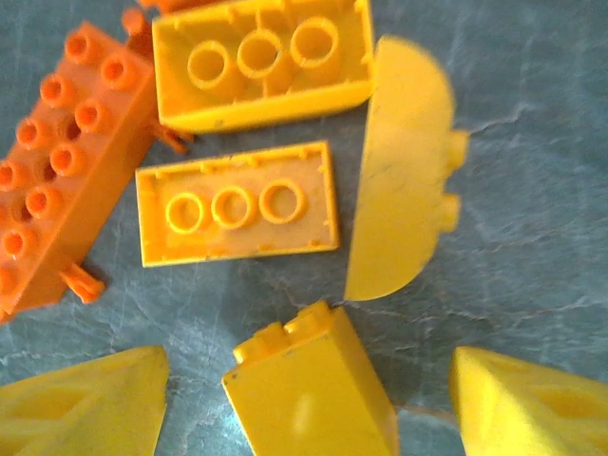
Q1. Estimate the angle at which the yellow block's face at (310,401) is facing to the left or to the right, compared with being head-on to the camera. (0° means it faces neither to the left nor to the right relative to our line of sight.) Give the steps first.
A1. Normal (right, down, forward): [-0.20, -0.02, -0.98]
Result: left by 12 degrees

